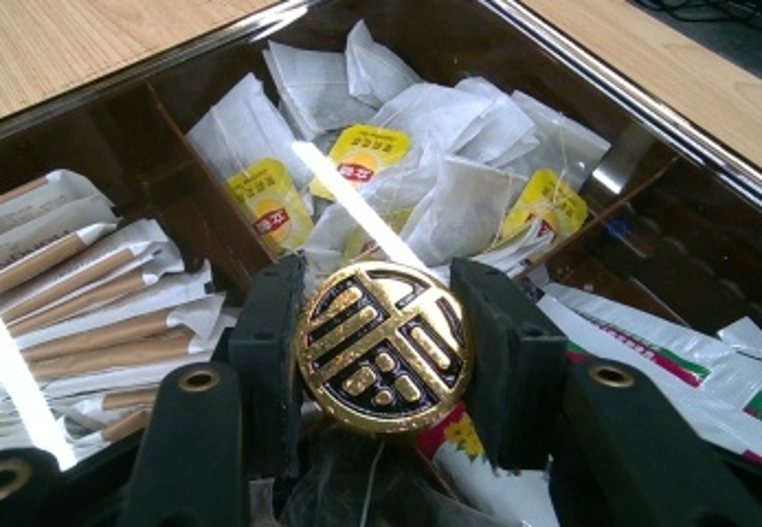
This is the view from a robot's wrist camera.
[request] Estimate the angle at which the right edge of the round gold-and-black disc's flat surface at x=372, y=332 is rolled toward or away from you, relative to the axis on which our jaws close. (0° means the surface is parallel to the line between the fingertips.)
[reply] 2 degrees toward
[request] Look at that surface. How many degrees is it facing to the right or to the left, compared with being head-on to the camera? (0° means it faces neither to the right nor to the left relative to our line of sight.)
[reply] 3 degrees right
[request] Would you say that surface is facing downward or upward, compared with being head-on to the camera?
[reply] up
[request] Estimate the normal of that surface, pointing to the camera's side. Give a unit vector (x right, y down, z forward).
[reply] [0.07, -0.34, -0.94]
